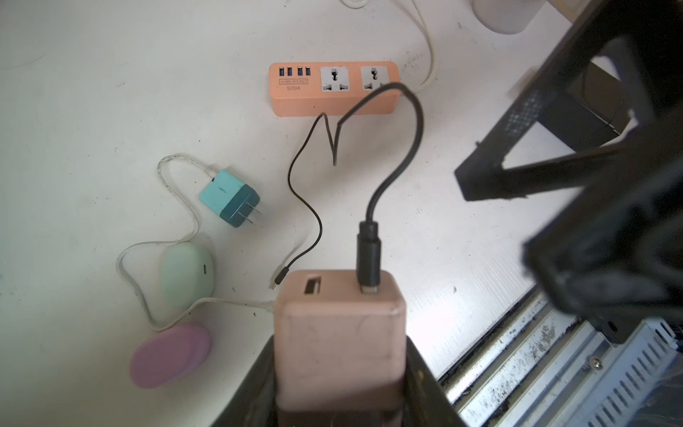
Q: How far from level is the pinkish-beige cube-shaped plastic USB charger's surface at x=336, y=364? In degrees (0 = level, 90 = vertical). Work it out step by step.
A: Normal (right, down, forward): (0.03, 0.10, -0.99)
Up: (0.07, -0.28, -0.96)
Result: 22°
